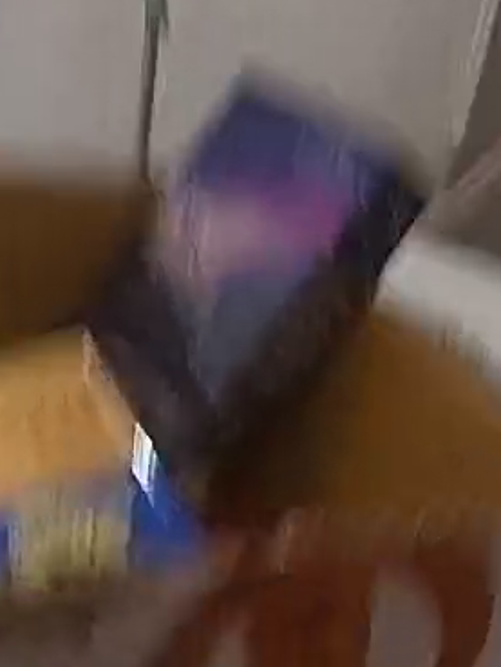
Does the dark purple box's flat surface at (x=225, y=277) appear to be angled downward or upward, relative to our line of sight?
up
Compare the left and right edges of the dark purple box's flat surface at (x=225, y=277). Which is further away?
left
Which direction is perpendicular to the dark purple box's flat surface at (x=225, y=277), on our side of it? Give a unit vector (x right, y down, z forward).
[-0.55, -0.34, -0.76]
